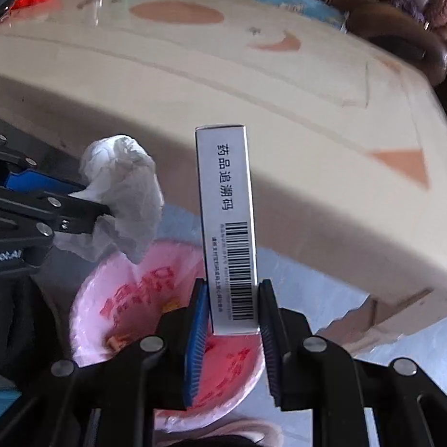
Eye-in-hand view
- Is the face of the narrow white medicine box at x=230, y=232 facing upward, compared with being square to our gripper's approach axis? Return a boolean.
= True
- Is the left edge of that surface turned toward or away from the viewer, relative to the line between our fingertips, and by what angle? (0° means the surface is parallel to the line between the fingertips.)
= 3° away
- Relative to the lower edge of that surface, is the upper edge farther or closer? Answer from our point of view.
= Closer
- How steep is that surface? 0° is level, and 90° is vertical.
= 44°
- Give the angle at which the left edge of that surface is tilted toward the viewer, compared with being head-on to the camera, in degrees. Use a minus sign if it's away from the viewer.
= -4
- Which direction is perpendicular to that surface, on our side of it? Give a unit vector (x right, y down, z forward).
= x=-0.09, y=0.11, z=-0.99
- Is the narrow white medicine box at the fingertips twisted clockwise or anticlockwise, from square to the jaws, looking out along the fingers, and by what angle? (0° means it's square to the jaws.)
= 6° anticlockwise
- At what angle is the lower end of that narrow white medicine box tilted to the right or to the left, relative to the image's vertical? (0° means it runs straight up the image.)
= 6° right
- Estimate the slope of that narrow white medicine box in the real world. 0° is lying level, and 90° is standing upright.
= 38°
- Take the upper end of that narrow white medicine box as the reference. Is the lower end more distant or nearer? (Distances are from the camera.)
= More distant
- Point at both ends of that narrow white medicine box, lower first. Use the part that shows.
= x=240, y=336 and x=217, y=125
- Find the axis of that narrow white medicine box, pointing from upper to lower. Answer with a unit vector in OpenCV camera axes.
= x=0.11, y=0.99, z=0.10
